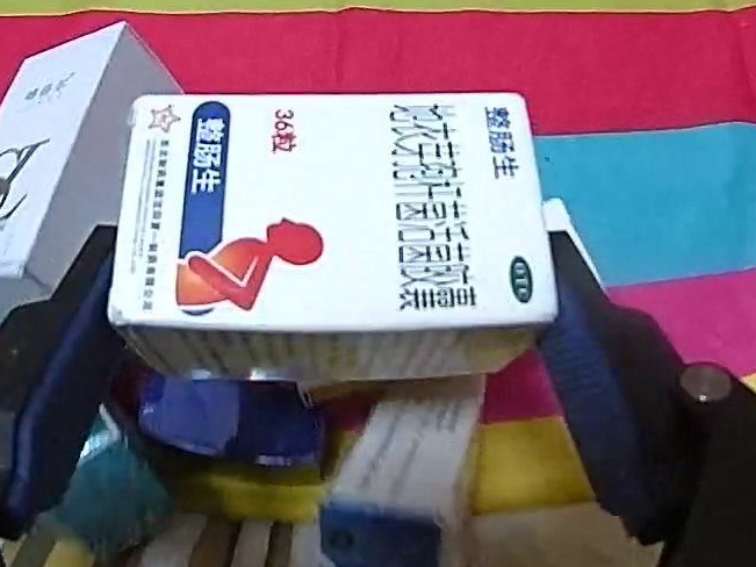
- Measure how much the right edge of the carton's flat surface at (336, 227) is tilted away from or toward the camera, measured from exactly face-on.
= 0°
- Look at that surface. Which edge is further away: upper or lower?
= upper
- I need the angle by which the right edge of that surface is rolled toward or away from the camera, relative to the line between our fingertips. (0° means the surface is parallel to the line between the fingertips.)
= 0°
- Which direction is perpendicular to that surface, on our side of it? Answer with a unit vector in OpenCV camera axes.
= (0.06, -0.32, -0.95)
